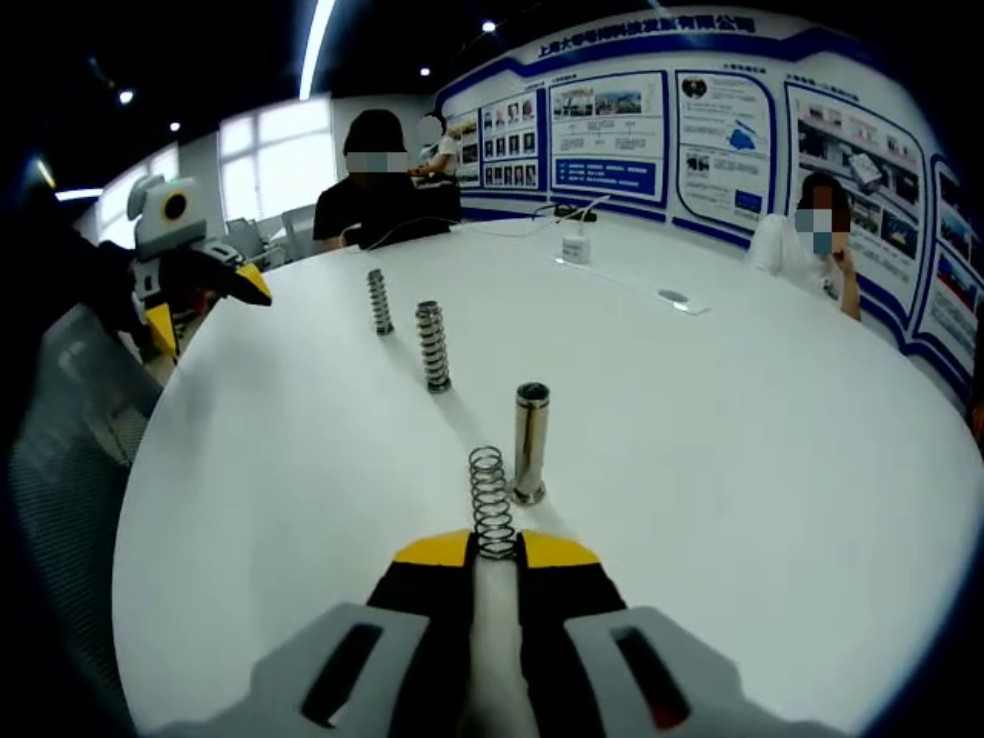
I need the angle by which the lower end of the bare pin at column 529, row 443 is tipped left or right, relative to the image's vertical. 3 deg left
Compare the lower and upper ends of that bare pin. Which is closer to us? the upper end
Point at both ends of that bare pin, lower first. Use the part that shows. column 525, row 505 and column 532, row 381
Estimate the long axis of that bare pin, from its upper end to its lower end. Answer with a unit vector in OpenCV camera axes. (0.04, 0.84, 0.55)
